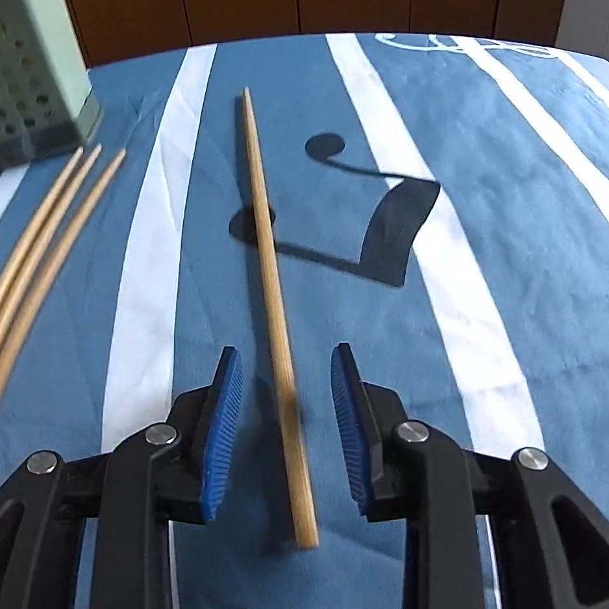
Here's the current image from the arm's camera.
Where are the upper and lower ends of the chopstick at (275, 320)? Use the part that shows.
(246, 87) and (309, 548)
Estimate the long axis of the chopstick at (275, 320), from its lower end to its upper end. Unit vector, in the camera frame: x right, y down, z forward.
(-0.16, -0.84, 0.52)
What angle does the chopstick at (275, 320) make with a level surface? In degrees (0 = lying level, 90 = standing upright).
0°
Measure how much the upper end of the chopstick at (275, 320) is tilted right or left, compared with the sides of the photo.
8° left
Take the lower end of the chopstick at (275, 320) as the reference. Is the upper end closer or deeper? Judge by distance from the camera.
Deeper
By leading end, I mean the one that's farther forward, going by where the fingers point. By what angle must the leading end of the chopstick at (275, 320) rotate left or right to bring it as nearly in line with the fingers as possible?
Turn it 10° right
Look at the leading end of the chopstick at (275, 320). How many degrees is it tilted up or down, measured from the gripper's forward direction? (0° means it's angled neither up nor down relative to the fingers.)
36° up
